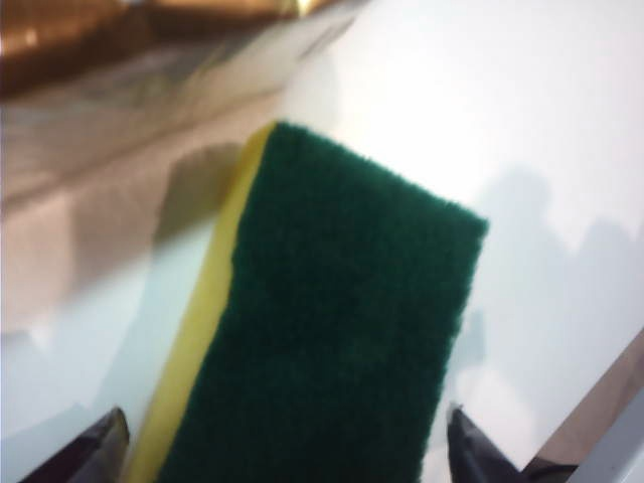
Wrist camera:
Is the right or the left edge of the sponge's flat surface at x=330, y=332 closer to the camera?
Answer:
left
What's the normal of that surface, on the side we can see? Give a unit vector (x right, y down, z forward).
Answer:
[0.43, 0.01, -0.90]
